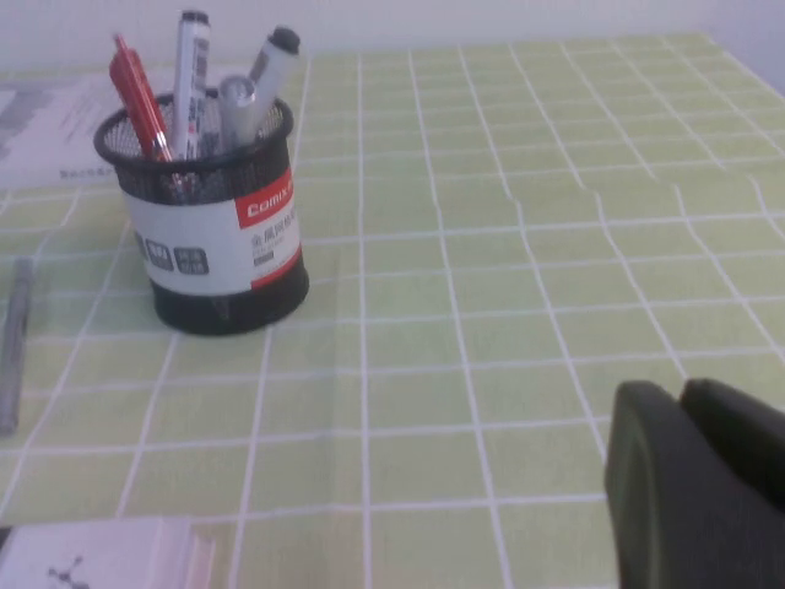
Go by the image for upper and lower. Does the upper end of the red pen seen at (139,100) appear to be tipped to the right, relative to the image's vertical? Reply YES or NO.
NO
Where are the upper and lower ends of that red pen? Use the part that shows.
(114,35) and (162,162)
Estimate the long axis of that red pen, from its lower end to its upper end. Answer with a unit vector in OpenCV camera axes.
(-0.34, -0.94, -0.01)
